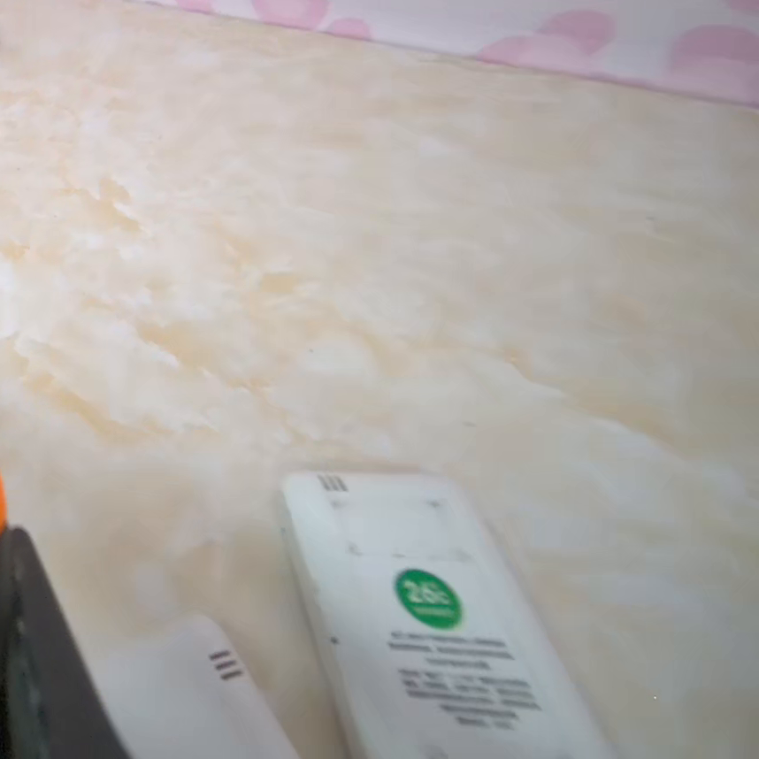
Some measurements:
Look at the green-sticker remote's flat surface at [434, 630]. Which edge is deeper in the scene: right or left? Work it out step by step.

Normal (right, down, forward): x=0.27, y=-0.62, z=-0.74
Result: Right

